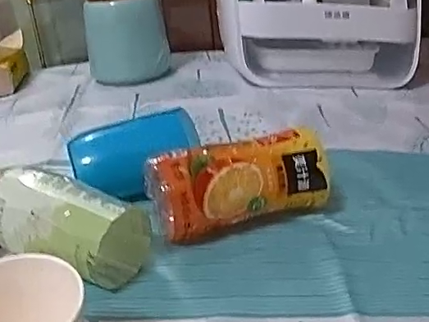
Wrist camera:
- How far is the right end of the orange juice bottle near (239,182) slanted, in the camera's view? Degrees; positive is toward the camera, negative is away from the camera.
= -21
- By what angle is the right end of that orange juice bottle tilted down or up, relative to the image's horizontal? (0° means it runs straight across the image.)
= 14° up
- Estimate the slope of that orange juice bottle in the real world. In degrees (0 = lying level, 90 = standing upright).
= 2°
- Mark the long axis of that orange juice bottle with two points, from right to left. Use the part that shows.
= (328,162) and (150,206)
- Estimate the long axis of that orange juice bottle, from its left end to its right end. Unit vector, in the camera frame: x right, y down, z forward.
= (0.92, -0.24, 0.32)
